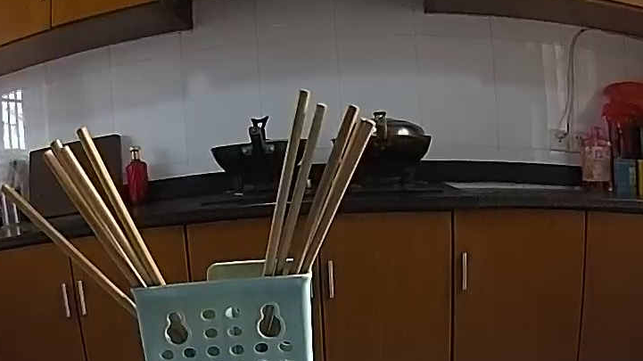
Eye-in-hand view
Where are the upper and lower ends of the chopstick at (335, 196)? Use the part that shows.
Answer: (368, 119) and (302, 274)
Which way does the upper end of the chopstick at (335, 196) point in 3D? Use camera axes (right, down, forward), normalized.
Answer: [0.36, -0.88, -0.30]
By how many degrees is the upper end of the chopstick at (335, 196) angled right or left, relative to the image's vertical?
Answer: 23 degrees right.
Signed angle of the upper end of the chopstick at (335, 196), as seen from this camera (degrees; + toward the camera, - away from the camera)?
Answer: 19
